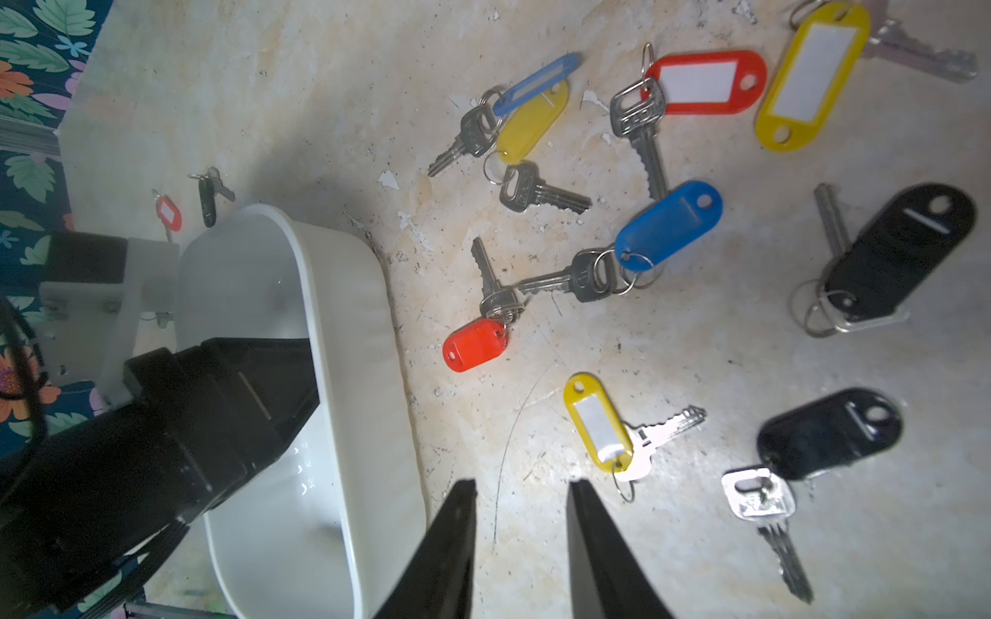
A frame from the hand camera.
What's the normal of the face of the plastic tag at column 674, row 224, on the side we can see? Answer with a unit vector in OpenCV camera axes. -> (-0.34, 0.05, -0.94)
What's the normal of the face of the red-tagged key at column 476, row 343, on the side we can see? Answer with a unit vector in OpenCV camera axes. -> (-0.49, 0.10, -0.86)
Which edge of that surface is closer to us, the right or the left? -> The right edge.
